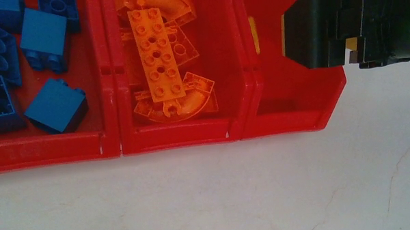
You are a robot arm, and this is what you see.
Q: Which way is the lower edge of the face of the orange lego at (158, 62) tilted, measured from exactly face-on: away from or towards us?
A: towards
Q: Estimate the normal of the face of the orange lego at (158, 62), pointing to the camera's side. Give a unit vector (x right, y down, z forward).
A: x=0.19, y=-0.34, z=-0.92
